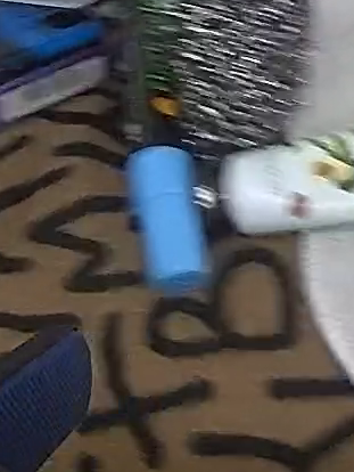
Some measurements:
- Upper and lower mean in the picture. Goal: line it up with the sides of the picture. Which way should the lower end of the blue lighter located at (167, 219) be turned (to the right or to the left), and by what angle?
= Turn it 9 degrees left
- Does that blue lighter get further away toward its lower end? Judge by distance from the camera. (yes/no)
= No
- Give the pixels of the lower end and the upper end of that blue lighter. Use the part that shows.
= (179, 294) and (156, 145)
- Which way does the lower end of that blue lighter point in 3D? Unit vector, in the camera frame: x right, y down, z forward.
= (0.14, 0.91, -0.40)
